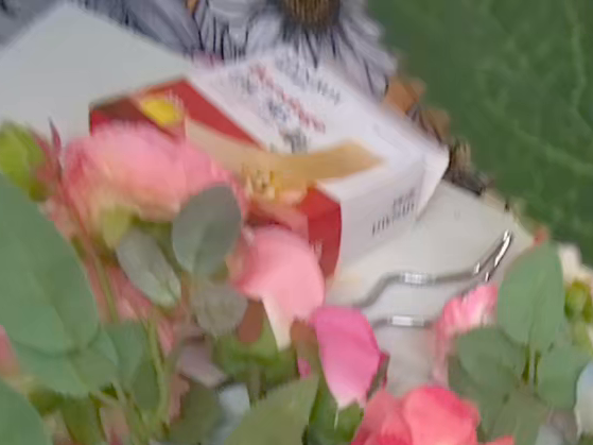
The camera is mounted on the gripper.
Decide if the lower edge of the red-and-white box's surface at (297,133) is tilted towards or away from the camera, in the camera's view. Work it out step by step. Normal (right, down, forward): [0.09, -0.81, -0.58]
Result: towards the camera
